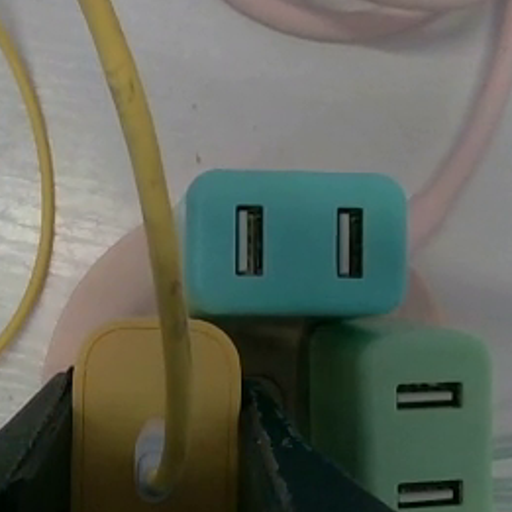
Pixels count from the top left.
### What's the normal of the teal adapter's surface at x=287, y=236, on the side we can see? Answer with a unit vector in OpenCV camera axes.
x=0.18, y=-0.07, z=-0.98

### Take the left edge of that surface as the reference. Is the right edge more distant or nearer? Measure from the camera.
More distant.

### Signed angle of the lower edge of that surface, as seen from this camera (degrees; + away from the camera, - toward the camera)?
-5

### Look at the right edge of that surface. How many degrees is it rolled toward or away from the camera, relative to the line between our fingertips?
7° away.

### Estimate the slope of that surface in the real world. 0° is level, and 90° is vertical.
3°.

